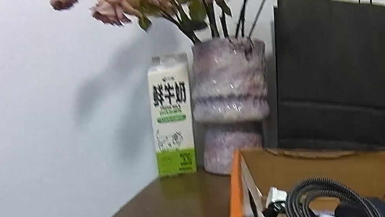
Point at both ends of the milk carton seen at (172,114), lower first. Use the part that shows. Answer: (178,173) and (167,55)
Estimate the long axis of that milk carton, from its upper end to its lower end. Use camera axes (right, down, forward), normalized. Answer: (0.10, 1.00, 0.01)
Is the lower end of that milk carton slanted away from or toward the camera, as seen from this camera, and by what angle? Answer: away from the camera by 1 degree
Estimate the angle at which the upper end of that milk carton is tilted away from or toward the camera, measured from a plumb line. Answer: away from the camera by 2 degrees
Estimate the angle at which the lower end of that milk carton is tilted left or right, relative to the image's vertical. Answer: right by 5 degrees
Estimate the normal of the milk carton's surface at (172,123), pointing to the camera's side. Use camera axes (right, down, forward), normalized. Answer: (-0.03, 0.02, -1.00)
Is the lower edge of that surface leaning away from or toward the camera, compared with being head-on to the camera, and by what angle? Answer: away from the camera by 4 degrees
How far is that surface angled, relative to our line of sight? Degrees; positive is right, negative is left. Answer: -6
